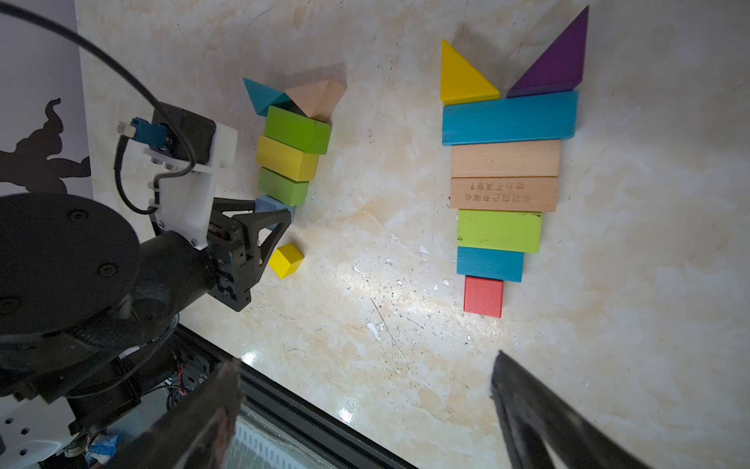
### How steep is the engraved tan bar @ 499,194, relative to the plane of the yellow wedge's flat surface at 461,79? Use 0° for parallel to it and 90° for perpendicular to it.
0°

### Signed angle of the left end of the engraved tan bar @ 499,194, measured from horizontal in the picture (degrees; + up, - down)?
2

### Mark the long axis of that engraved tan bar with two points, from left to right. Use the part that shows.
450,192 and 557,197

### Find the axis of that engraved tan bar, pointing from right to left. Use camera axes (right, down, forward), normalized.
(-0.92, -0.10, 0.37)

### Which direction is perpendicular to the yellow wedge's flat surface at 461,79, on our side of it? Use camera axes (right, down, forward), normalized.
(-0.39, 0.19, -0.90)

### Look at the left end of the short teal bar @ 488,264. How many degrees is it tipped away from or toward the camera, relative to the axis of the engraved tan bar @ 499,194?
away by 1°

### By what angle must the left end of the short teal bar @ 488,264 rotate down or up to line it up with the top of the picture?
turn it down by 6°

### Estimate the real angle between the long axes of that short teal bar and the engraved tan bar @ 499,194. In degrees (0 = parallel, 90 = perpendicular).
3°

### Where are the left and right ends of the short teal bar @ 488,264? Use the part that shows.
457,261 and 523,268

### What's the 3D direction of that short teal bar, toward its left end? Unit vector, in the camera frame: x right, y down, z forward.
(-0.92, -0.06, 0.38)

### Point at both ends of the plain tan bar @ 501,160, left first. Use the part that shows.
451,163 and 560,157

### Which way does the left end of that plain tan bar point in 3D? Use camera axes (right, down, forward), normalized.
(-0.92, -0.06, 0.38)

